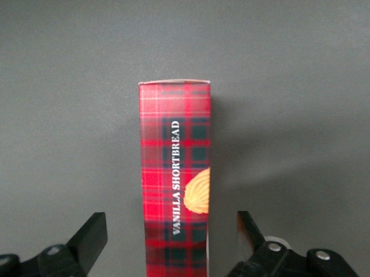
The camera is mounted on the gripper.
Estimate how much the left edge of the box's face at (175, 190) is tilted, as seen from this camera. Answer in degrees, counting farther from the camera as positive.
3
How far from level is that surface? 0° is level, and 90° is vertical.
3 deg
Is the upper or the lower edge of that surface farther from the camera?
the lower edge
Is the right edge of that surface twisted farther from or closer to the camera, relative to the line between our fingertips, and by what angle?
1 deg closer to the camera
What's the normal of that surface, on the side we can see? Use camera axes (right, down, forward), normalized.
[-0.02, 0.12, -0.99]
